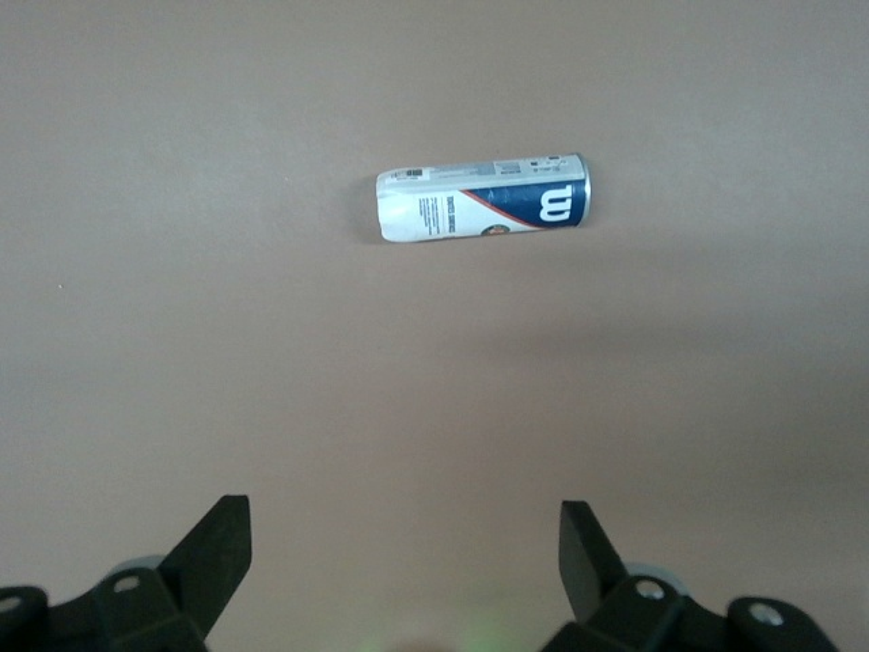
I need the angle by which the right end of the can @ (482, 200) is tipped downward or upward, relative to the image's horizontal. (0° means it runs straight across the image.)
5° upward
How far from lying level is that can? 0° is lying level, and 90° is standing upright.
0°
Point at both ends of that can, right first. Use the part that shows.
(590, 190) and (377, 209)
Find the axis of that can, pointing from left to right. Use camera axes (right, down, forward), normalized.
x=1.00, y=-0.09, z=0.00
